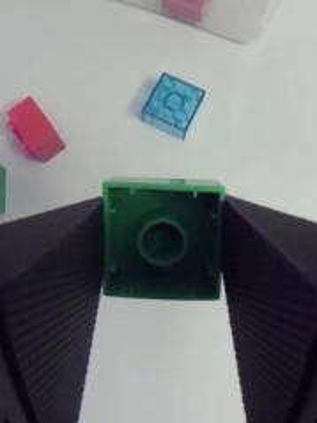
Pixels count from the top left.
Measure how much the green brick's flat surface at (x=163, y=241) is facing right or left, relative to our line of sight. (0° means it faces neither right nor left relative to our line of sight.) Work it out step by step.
Normal (right, down, forward): x=-0.02, y=0.27, z=-0.96
Result: 0 deg.
